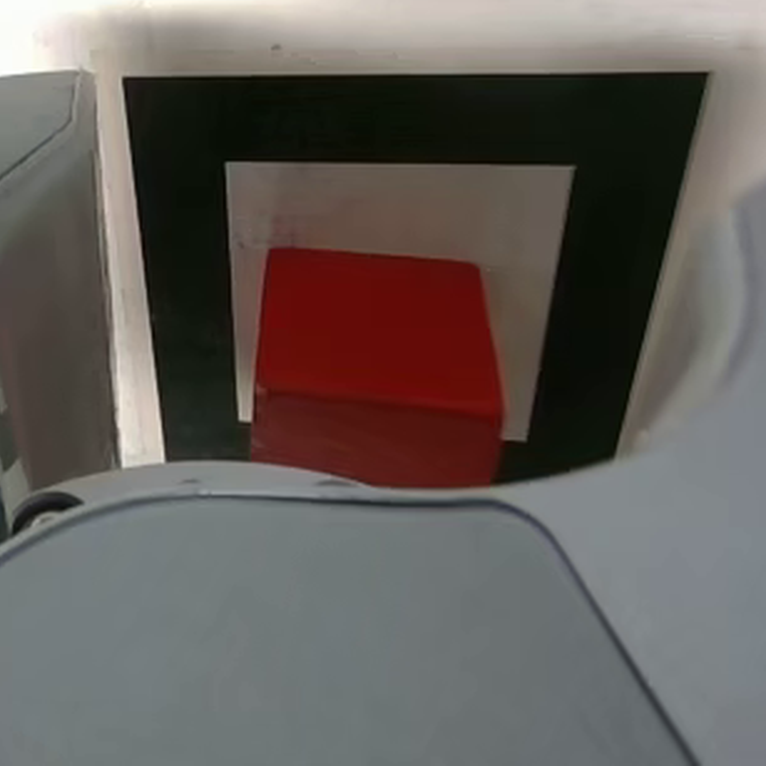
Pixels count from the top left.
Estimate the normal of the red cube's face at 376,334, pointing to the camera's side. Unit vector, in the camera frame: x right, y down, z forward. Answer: [0.12, -0.70, -0.70]
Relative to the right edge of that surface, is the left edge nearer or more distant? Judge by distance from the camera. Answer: Nearer.
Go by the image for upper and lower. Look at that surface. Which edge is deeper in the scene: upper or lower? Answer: Upper.
